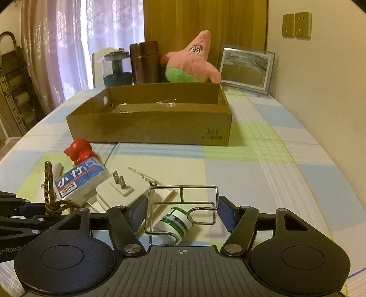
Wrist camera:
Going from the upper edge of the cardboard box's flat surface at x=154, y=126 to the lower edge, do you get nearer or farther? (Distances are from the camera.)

farther

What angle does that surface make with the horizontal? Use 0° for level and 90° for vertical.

89 degrees

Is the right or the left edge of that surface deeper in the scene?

the left edge

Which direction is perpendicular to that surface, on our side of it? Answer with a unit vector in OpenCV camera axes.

(-0.09, 0.59, -0.81)

